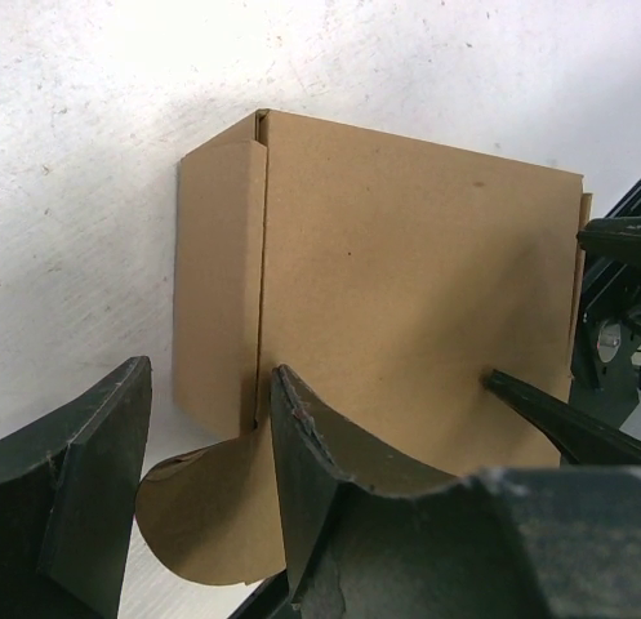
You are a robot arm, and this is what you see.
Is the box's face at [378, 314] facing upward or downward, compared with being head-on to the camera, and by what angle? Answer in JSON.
{"direction": "down", "degrees": 11}
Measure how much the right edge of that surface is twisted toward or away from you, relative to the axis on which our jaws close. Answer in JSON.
{"direction": "away", "degrees": 29}
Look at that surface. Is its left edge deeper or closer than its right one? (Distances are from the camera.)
closer
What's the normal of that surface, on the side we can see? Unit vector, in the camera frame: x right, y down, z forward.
(0.62, 0.12, -0.77)
